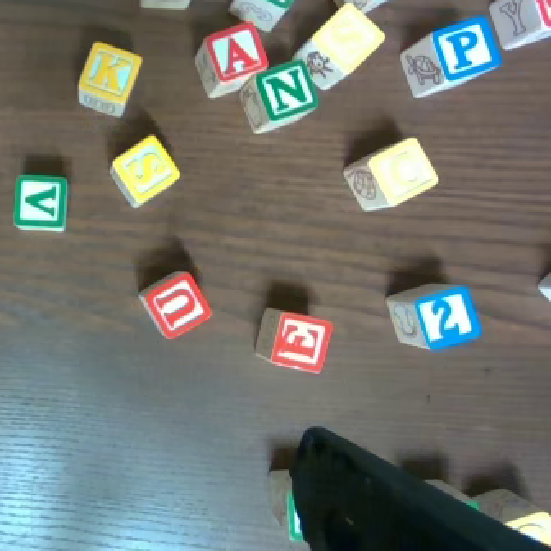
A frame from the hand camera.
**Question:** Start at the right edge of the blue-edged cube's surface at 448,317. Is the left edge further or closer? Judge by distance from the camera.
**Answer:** closer

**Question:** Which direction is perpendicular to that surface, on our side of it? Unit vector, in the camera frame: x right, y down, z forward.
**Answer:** [0.31, 0.02, -0.95]

